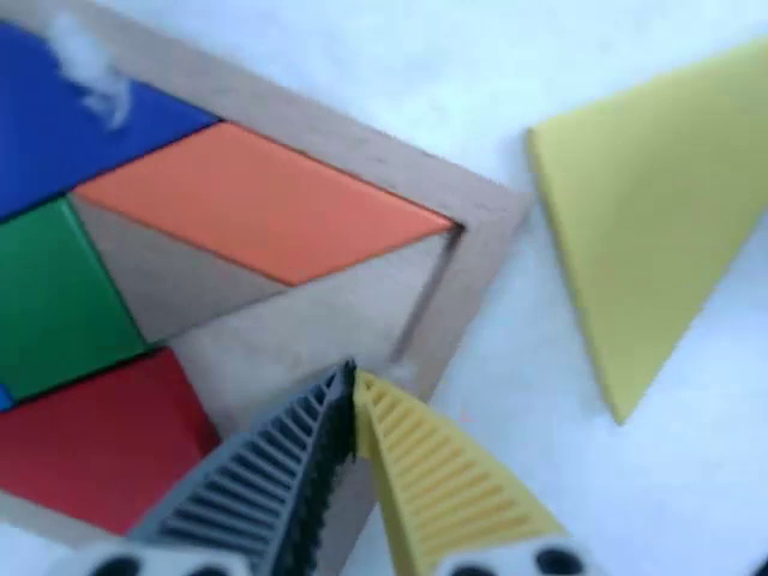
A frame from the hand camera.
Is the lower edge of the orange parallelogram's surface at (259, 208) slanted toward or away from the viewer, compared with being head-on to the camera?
Away
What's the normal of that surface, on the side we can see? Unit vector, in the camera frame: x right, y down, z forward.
[0.00, 0.32, -0.95]
